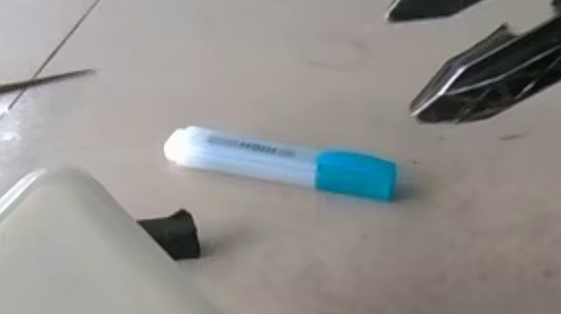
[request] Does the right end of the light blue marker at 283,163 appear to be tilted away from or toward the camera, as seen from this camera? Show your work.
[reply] Ends: right 396,181; left 164,144
Axis, left to right (right, down, forward): [0.95, 0.13, -0.30]
Result: toward the camera
